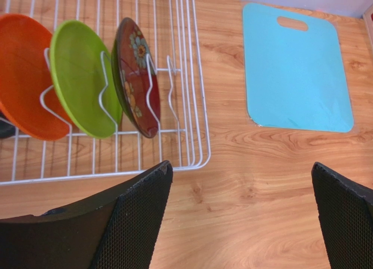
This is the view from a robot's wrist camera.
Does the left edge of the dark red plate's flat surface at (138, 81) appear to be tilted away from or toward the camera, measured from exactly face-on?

Toward.

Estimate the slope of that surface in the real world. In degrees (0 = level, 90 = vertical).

70°.

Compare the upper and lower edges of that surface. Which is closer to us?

Lower.

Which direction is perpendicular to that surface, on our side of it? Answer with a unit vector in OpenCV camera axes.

[0.97, -0.14, -0.21]

